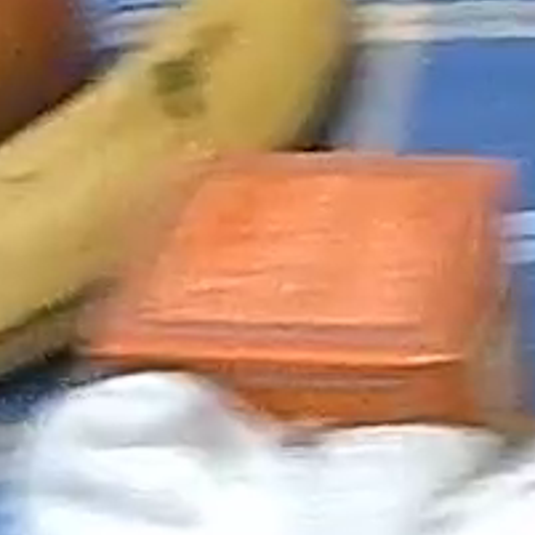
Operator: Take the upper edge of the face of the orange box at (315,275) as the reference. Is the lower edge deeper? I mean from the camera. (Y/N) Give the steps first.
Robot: Normal (right, down, forward): [-0.17, -0.77, -0.62]
Result: N
